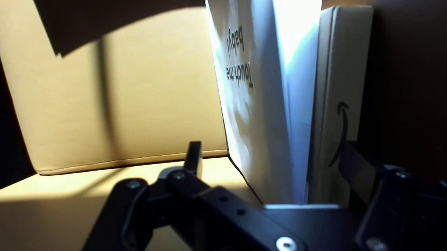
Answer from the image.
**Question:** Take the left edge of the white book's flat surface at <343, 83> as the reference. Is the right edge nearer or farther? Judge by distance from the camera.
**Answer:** Farther.

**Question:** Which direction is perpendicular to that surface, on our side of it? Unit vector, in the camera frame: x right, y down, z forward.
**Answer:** (0.13, 0.21, -0.97)

